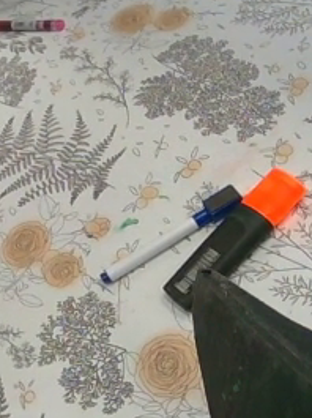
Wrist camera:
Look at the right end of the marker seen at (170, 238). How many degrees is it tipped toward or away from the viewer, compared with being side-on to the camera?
Away by 2°.
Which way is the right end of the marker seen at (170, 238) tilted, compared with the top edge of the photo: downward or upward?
Up.
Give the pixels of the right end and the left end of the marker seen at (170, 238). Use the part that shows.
(239, 194) and (102, 281)
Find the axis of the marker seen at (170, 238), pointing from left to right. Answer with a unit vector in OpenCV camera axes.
[0.84, -0.54, 0.04]
